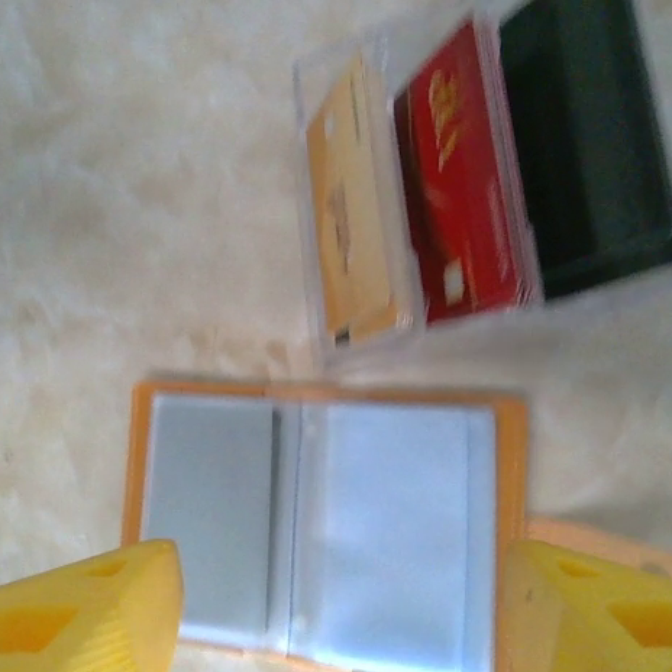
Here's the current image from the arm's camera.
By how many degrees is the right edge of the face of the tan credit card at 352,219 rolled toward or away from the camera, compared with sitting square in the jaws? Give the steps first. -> Normal (right, down, forward): x=-0.91, y=0.03, z=-0.42
Line between the fingertips: x=1.00, y=0.00, z=0.00
Result: 65 deg toward.
